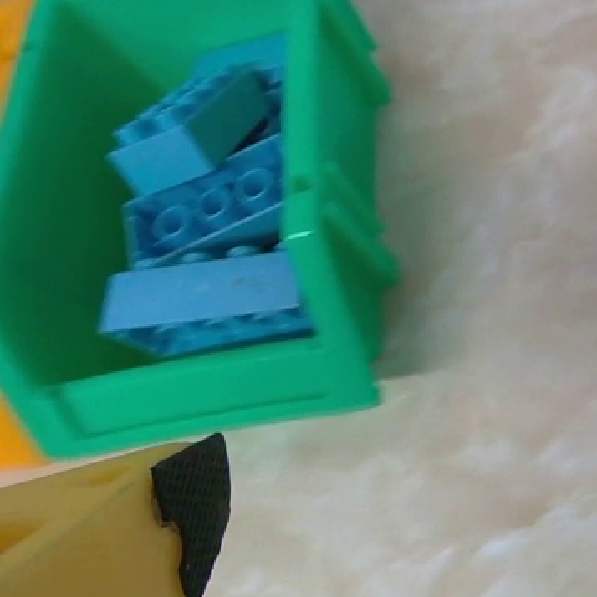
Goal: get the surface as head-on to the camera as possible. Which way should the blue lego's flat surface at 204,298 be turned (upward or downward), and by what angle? Turn it downward by 20 degrees
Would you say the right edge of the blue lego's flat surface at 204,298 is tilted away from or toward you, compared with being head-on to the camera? Toward me
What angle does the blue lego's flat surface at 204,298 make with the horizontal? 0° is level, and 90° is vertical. 7 degrees
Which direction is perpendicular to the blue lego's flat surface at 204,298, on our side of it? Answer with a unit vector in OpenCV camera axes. (-0.40, -0.29, -0.87)
